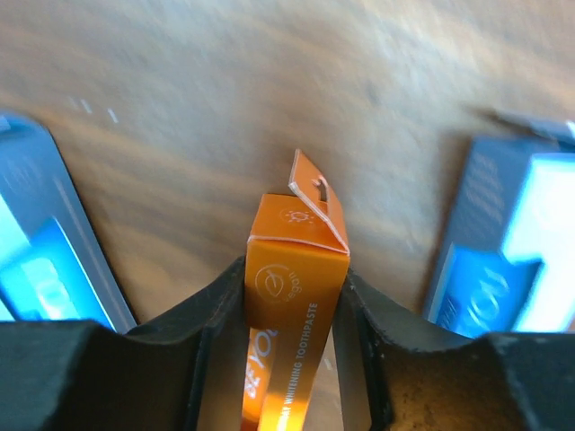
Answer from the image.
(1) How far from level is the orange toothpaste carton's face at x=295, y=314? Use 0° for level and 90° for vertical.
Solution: 3°
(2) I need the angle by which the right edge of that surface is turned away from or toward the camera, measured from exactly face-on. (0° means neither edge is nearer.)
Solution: Toward by 1°
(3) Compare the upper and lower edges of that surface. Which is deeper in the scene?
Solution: Lower
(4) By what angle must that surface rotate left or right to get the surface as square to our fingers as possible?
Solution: Turn it right by 1°
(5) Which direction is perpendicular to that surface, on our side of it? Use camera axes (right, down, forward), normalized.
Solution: x=-0.03, y=0.44, z=-0.90
